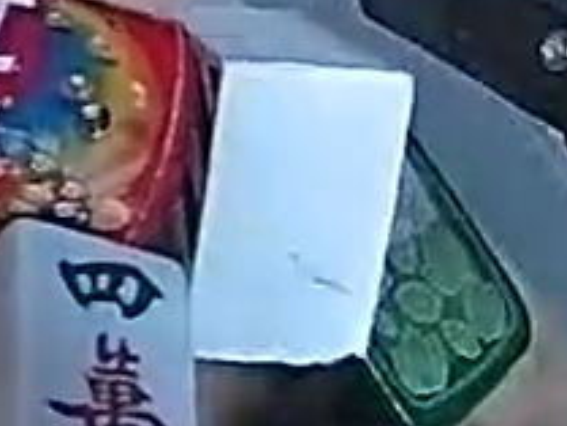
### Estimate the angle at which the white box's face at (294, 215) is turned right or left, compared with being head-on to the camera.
19 deg right.

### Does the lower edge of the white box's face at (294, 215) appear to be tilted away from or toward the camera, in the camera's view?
Away.

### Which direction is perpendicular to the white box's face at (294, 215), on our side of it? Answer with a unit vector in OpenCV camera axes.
(0.30, 0.30, -0.91)

